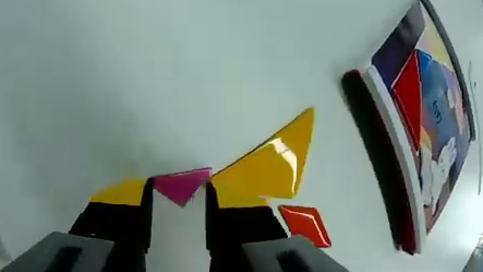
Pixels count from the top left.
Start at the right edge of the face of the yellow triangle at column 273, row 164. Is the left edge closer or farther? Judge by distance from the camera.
Closer.
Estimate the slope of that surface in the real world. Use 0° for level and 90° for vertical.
0 deg.
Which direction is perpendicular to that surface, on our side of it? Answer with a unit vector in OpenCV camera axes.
(0.23, 0.04, -0.97)
